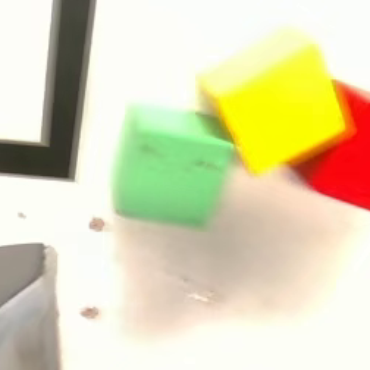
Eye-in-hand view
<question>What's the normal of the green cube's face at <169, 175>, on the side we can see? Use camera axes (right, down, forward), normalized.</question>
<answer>[0.19, 0.39, -0.90]</answer>
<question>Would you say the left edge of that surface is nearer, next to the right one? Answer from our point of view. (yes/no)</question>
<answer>Yes</answer>
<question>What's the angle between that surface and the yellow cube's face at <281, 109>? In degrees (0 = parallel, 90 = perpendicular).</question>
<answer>1 deg</answer>
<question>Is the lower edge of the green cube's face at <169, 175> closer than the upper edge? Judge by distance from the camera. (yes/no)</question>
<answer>No</answer>
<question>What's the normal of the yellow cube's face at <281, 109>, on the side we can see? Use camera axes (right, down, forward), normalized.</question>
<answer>[0.19, 0.41, -0.89]</answer>
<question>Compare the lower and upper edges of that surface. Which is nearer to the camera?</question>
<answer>The upper edge</answer>
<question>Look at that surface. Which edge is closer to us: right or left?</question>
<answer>The left edge</answer>
